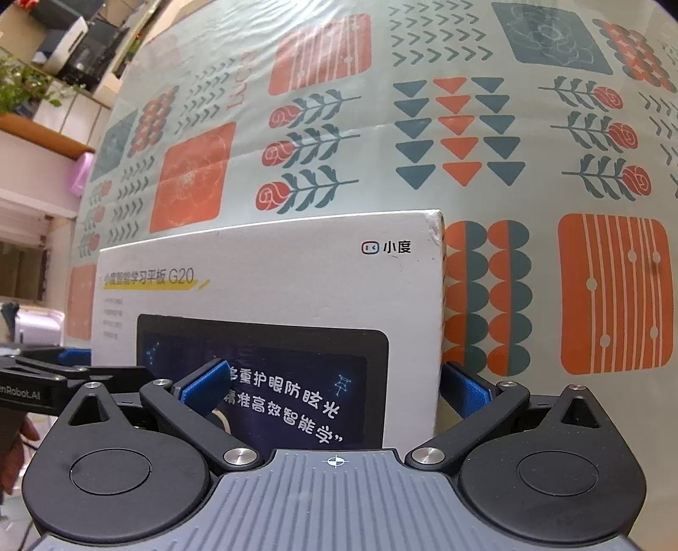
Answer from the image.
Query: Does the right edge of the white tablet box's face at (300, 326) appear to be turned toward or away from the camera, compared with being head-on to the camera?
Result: toward the camera
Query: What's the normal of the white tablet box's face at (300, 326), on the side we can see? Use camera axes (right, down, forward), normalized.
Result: x=-0.35, y=-0.14, z=-0.92
